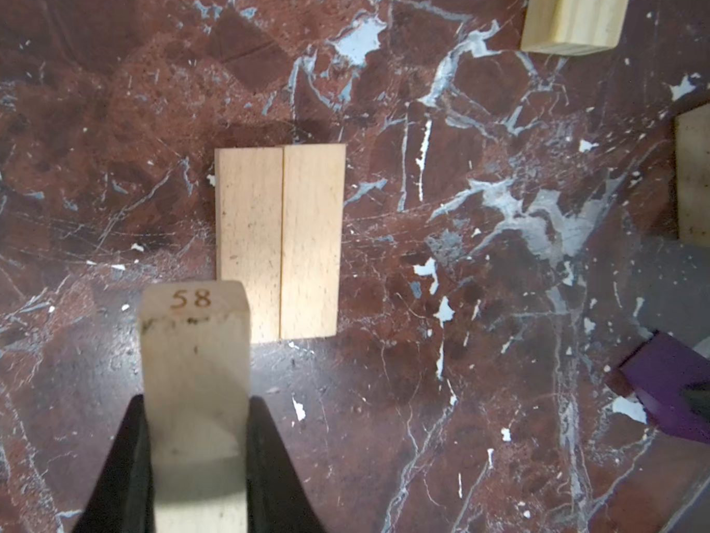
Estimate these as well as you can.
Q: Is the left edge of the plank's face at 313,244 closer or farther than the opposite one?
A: closer
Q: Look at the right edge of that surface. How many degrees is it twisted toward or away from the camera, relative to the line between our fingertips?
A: away from the camera by 5°
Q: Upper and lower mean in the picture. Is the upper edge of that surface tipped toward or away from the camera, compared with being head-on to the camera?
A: toward the camera
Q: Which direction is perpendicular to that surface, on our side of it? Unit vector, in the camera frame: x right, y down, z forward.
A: (0.46, 0.31, -0.83)
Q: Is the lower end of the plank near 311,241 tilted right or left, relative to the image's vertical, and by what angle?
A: left by 2°
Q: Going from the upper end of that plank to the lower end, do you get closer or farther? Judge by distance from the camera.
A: farther
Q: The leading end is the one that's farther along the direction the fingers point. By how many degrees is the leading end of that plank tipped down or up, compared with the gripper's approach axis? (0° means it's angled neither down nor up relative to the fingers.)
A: up by 75°
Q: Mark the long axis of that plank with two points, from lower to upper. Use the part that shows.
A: 308,341 and 313,144
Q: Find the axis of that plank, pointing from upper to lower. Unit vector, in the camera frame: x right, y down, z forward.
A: (-0.07, 0.95, 0.31)
